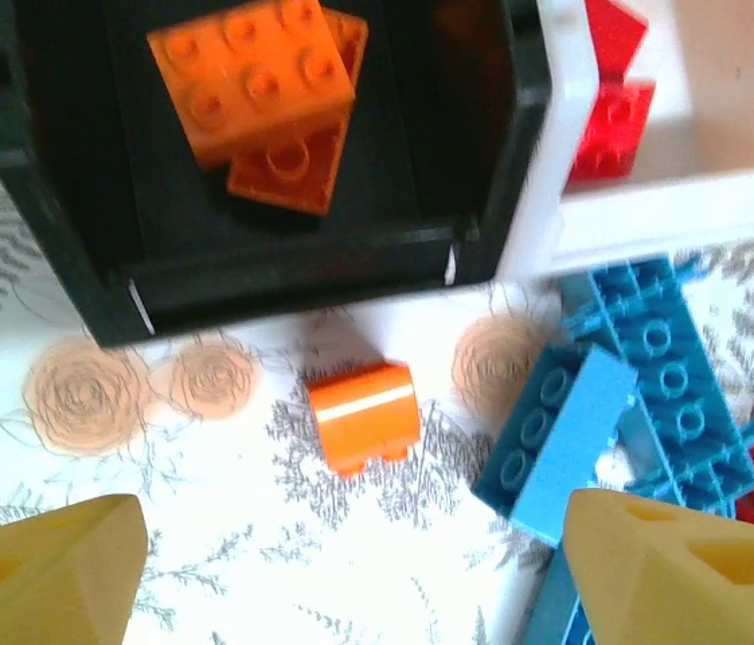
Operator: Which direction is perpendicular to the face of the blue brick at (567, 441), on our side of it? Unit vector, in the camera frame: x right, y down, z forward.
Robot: x=0.19, y=-0.03, z=-0.98
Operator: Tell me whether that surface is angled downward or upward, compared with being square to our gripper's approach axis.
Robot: upward
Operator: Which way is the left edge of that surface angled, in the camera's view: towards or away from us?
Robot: towards us
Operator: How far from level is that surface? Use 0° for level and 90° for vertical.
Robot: 1°
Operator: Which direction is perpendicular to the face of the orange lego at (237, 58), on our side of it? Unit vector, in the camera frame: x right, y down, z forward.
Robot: x=0.19, y=0.03, z=-0.98
